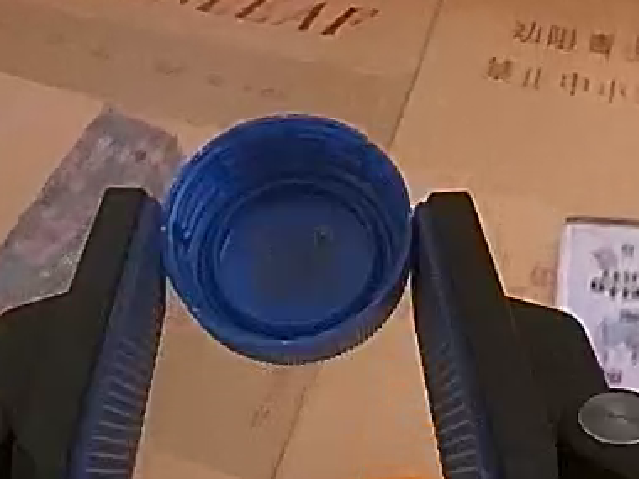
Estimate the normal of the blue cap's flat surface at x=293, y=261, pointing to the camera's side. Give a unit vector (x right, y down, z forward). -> x=-0.16, y=-0.25, z=-0.96
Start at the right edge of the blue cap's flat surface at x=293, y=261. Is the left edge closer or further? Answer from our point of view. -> further
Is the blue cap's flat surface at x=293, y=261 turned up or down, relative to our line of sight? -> up
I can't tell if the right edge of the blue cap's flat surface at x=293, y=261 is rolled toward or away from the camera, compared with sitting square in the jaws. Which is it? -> toward the camera
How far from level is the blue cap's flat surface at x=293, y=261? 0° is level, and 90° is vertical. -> 16°
